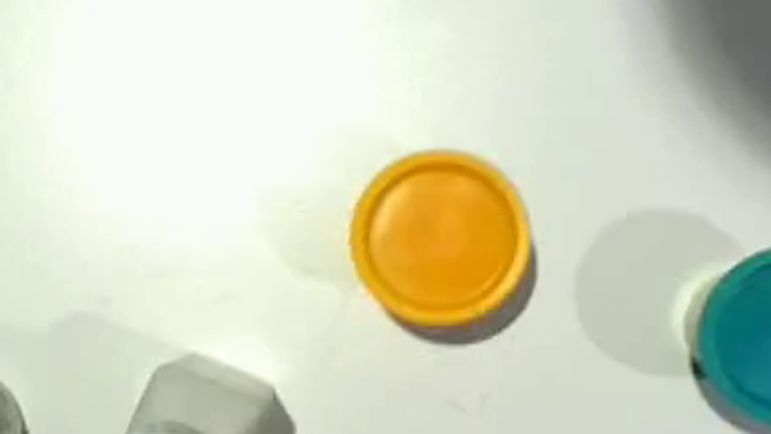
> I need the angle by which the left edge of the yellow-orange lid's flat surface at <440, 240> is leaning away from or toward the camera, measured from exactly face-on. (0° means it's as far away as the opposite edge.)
2 deg away
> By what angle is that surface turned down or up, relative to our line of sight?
1 deg up
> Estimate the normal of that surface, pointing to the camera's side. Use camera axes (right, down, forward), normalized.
[-0.06, -0.03, -1.00]
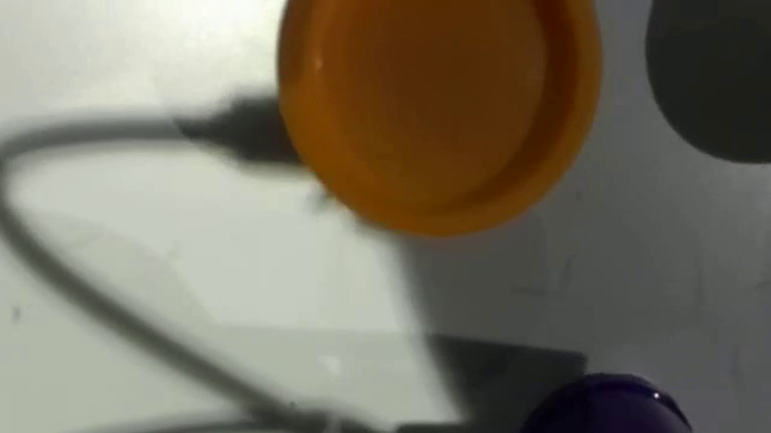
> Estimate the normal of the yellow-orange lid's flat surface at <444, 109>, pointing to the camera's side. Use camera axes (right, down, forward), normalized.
[-0.02, 0.16, -0.99]
